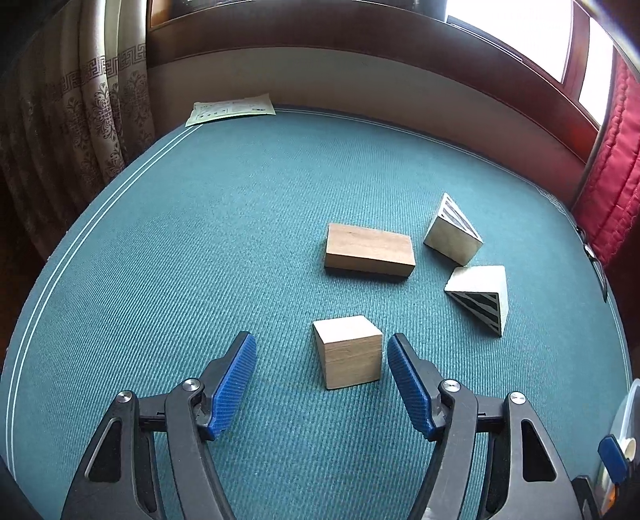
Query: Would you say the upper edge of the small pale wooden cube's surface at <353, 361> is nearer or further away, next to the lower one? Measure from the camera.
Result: Nearer
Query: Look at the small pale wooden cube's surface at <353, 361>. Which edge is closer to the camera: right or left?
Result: The left edge
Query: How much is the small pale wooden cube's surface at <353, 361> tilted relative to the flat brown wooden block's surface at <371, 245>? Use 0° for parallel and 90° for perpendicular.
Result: 42°
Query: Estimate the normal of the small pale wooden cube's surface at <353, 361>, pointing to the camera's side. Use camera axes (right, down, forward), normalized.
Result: [0.20, 0.08, -0.98]
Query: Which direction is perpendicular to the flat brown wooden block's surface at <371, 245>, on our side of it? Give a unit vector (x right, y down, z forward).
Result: [0.10, -0.61, -0.79]
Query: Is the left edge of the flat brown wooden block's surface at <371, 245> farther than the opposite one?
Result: No
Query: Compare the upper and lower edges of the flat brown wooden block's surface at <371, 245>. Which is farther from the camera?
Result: The upper edge
